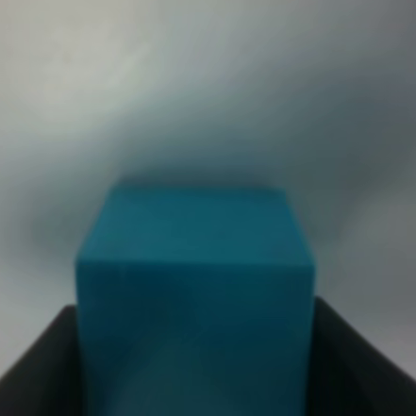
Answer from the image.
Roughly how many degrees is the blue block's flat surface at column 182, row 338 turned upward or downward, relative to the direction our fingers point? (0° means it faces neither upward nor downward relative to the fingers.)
7° up
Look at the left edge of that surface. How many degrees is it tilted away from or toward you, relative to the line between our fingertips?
2° away
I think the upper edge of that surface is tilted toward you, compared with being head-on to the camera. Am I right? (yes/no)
yes
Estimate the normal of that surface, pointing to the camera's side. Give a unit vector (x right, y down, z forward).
[0.04, 0.29, -0.96]
